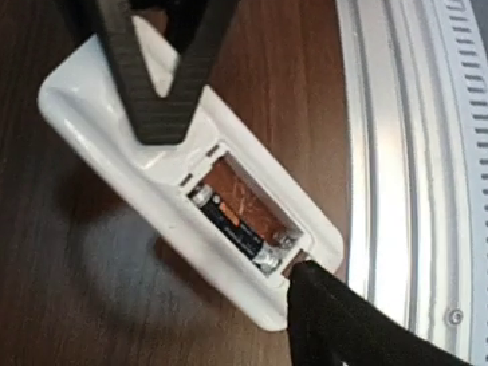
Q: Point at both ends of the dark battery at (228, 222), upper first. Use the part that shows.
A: (195, 188) and (262, 256)
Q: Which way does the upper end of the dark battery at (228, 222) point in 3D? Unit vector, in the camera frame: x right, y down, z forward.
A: x=-0.65, y=-0.68, z=-0.35
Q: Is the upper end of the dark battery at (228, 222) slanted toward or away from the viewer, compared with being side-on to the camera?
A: Toward.
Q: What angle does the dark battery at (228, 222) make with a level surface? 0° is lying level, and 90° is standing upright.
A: 30°.
